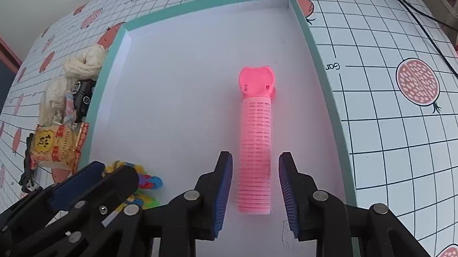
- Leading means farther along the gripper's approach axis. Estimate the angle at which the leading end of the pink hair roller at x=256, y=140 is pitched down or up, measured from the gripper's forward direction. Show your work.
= Ends: upper x=258, y=66; lower x=254, y=214
Axis, lower to upper (right, down, forward): x=0.06, y=-0.97, z=0.23
Fingers: x=0.11, y=-0.37, z=0.92
Result: up by 55°
